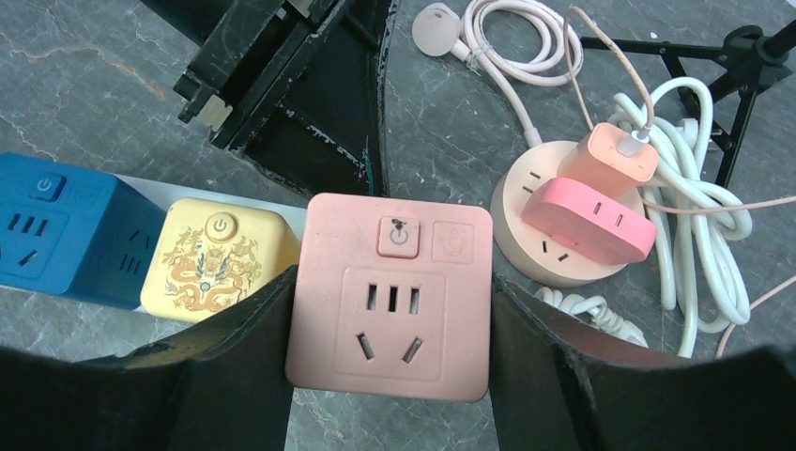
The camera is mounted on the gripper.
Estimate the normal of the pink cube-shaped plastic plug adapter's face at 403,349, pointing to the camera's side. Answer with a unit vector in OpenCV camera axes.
[0.02, -0.21, -0.98]

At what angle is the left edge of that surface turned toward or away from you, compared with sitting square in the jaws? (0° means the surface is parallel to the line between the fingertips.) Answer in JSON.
{"direction": "toward", "degrees": 1}

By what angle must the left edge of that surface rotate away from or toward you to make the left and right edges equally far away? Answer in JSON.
{"turn": "away", "degrees": 2}

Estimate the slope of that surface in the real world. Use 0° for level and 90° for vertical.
7 deg

